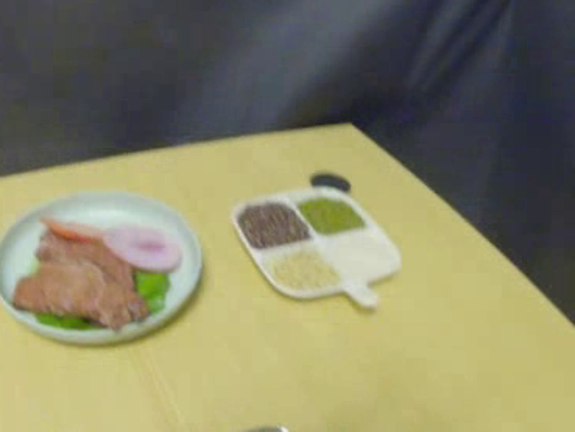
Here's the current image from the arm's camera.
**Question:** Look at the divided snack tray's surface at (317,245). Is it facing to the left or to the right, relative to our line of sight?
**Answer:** right

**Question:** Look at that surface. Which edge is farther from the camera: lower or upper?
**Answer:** upper

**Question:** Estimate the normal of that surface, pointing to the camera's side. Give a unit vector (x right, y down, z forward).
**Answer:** (0.21, -0.75, -0.63)

